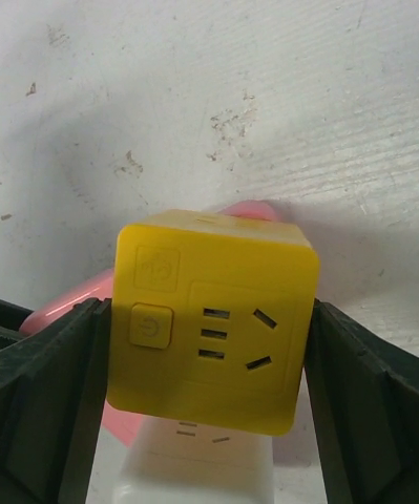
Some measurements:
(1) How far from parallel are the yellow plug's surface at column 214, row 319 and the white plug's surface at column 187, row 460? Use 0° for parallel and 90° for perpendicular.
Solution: 82°
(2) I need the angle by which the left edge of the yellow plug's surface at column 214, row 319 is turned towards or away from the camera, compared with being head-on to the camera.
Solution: away by 6°
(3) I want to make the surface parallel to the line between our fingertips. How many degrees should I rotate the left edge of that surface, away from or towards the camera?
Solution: turn it towards the camera by 6°
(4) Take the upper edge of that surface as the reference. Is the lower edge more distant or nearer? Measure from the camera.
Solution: more distant
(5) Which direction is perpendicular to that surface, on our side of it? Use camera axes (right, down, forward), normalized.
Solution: (-0.12, 0.16, -0.98)
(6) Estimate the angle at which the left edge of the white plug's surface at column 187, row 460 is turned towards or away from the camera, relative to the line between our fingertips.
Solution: towards by 7°
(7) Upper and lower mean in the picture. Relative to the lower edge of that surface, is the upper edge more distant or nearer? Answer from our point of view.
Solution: more distant
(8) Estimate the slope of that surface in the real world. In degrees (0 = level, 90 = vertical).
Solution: 86°
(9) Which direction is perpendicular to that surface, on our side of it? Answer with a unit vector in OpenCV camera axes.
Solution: (0.11, -0.95, -0.31)
